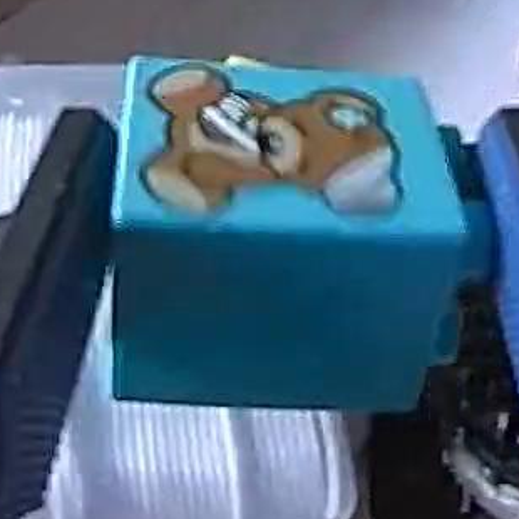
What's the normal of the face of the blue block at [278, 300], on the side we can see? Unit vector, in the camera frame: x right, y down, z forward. [0.00, 0.71, -0.70]
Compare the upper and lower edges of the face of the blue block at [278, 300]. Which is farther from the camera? lower
